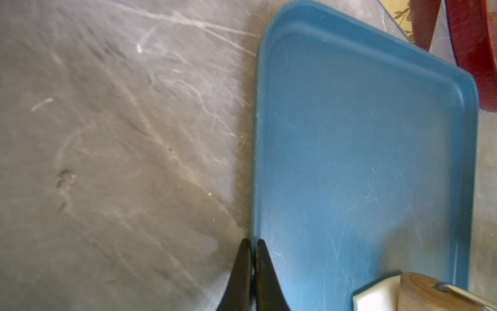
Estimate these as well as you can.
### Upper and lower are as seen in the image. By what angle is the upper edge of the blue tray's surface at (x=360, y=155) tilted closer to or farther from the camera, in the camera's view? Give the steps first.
Normal (right, down, forward): (0.37, 0.03, -0.93)
Result: 2° closer to the camera

